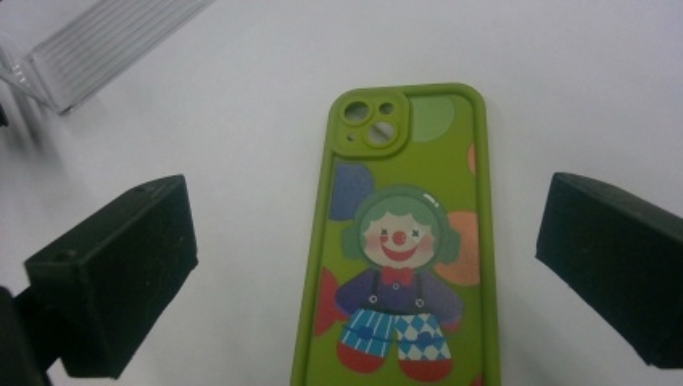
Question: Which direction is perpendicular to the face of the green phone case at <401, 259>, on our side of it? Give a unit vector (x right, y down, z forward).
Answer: [-0.21, -0.40, -0.89]

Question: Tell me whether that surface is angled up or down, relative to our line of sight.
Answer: up

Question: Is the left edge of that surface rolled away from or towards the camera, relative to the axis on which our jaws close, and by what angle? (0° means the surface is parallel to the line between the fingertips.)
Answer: away by 13 deg

